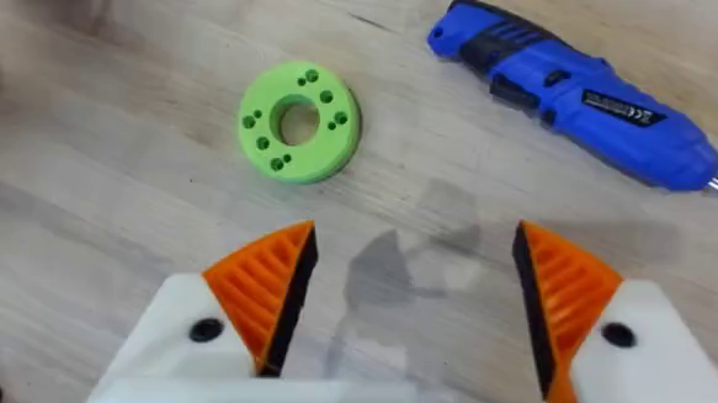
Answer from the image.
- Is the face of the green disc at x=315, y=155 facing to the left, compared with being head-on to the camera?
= Yep
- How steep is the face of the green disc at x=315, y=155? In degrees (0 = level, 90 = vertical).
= 0°
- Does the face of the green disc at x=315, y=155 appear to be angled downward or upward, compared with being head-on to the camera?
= Upward
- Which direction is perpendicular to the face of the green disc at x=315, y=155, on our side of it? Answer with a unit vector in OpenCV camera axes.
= (-0.20, -0.09, -0.98)
